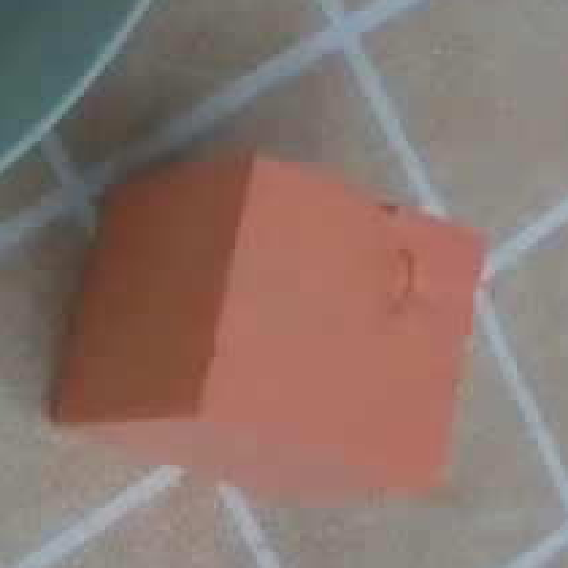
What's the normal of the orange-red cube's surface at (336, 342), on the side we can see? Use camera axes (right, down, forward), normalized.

x=0.58, y=-0.10, z=-0.81

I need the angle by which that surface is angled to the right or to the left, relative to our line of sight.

To the right by 37°

